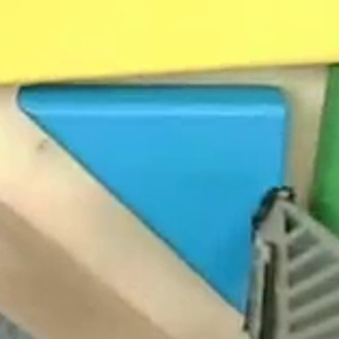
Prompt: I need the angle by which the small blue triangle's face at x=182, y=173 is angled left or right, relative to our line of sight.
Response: 2 degrees right

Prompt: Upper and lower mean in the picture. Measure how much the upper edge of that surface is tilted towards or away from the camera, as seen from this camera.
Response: 27 degrees towards

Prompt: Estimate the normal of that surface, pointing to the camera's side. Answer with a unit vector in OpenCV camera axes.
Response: (0.02, 0.45, -0.90)

